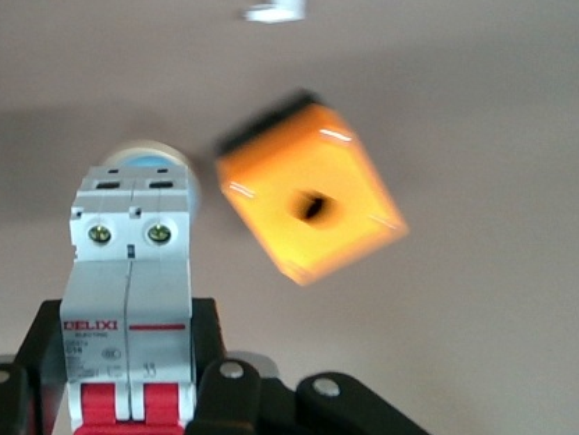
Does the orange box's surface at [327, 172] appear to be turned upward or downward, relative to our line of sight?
Down
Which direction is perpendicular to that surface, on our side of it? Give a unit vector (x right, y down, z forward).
(0.21, 0.53, -0.82)
